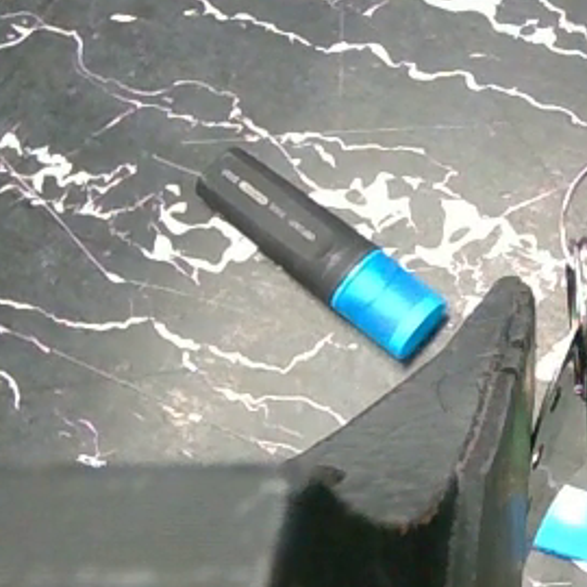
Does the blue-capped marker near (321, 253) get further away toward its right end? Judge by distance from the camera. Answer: no
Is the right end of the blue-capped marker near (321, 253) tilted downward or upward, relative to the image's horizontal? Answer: down
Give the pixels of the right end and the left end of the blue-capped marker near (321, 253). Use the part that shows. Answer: (427, 339) and (210, 164)
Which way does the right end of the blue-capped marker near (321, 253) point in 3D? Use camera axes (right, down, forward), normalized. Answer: (0.69, 0.59, -0.42)
